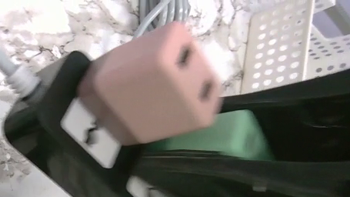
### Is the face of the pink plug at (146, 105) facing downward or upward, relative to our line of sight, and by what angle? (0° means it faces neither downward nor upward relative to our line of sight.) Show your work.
Normal (right, down, forward): [-0.23, 0.66, -0.72]
Result: Down by 44 deg

